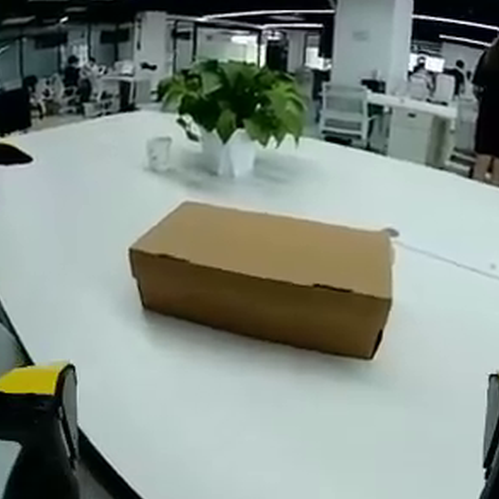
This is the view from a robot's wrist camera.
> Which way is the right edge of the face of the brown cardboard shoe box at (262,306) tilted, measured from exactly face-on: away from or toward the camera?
toward the camera
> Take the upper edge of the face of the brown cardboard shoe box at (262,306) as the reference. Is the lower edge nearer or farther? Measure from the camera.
farther
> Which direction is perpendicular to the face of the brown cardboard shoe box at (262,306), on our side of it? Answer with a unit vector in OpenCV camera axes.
(-0.31, 0.49, -0.81)
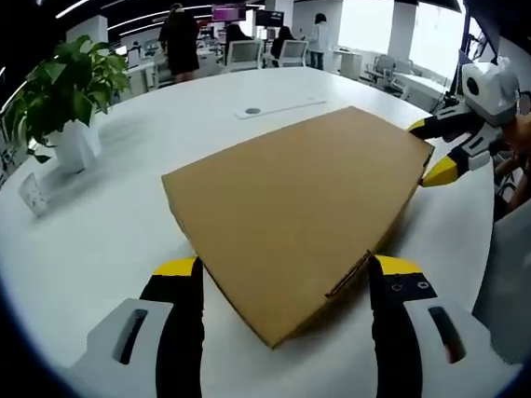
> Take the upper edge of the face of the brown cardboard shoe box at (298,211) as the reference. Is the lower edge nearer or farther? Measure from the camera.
nearer
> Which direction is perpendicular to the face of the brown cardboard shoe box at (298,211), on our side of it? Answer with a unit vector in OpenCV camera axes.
(0.00, -0.67, -0.75)
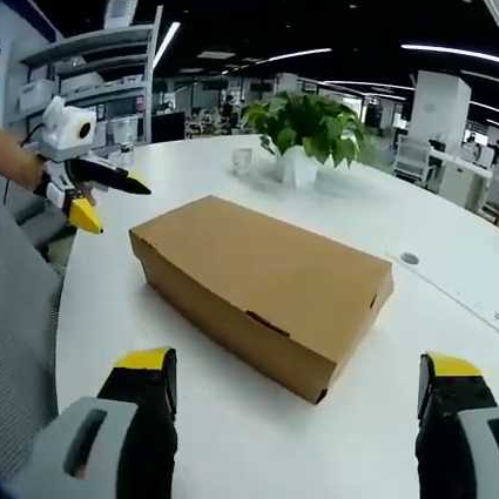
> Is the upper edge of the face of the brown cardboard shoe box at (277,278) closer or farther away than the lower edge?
farther away
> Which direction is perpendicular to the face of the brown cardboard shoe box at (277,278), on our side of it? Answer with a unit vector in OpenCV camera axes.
(0.00, -0.84, -0.55)
